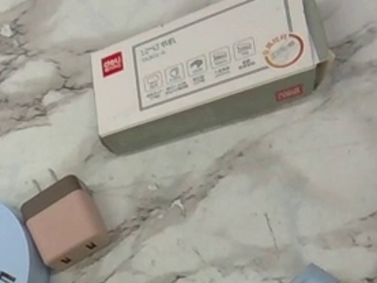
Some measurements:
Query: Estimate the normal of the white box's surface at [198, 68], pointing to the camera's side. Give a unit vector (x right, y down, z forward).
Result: [-0.24, -0.37, -0.90]
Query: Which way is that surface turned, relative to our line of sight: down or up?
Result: up
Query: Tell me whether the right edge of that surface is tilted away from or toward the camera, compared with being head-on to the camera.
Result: toward the camera
